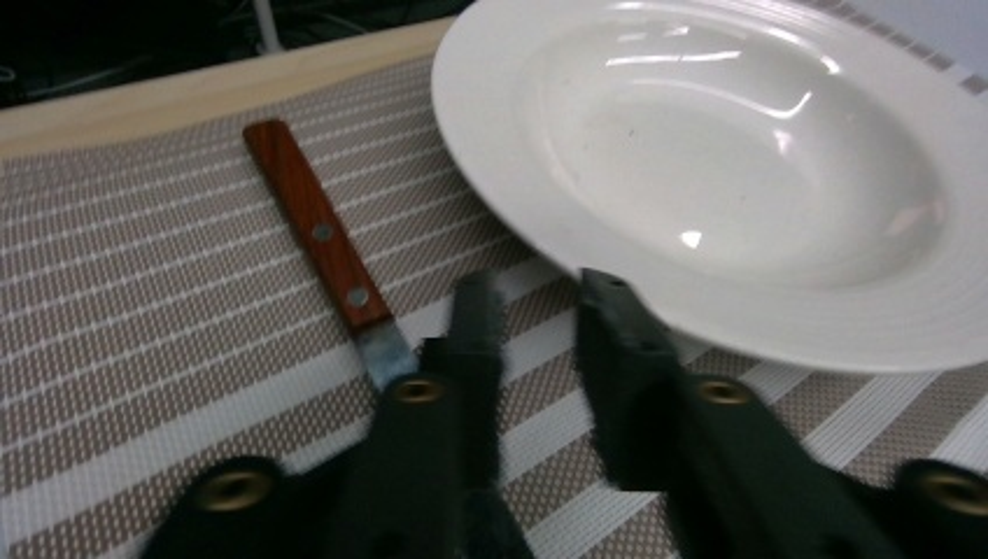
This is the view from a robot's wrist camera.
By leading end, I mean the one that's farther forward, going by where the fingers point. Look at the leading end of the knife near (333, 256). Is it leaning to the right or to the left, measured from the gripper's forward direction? To the left
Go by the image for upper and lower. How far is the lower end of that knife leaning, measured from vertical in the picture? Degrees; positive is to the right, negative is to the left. 28
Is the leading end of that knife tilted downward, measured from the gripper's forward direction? Nope
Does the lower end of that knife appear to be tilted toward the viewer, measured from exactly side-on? Yep
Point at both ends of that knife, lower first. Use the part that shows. (400, 380) and (260, 120)
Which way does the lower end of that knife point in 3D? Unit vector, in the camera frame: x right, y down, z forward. x=0.52, y=0.74, z=-0.42
